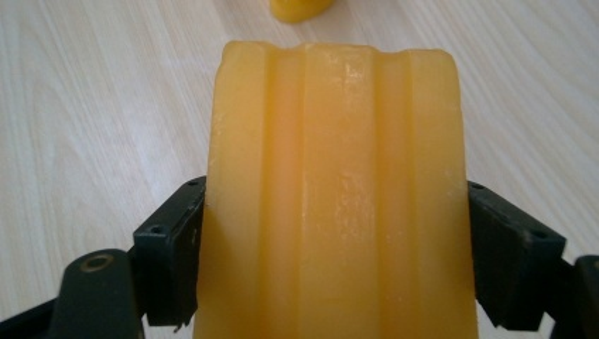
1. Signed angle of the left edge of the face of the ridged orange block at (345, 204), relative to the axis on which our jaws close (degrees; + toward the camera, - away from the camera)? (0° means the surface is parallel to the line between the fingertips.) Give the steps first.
Normal (right, down, forward): x=0.00, y=-0.19, z=-0.98
Line between the fingertips: x=1.00, y=0.01, z=0.01
Result: -1
